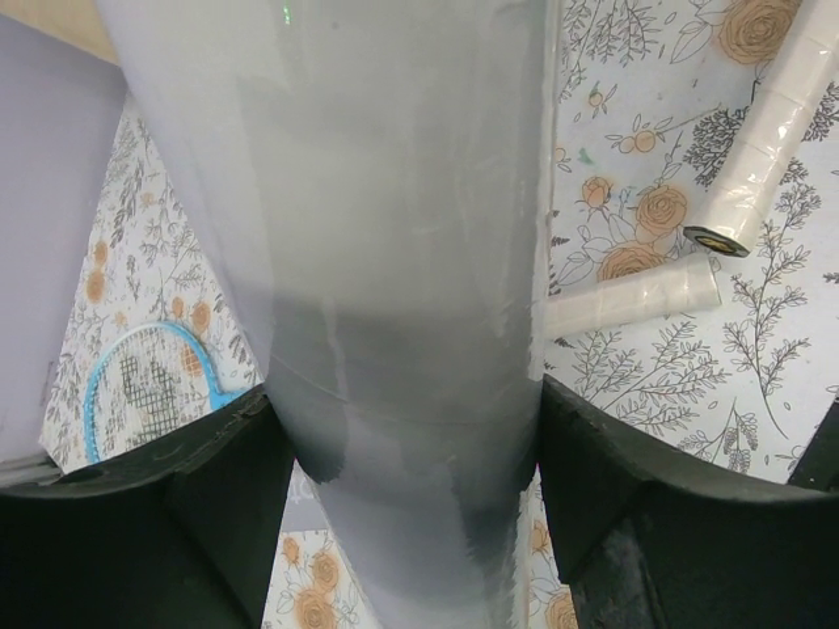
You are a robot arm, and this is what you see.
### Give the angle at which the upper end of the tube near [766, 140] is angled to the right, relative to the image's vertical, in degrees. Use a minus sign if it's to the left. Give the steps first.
Ends: upper [833, 0]; lower [716, 251]
Result: 25

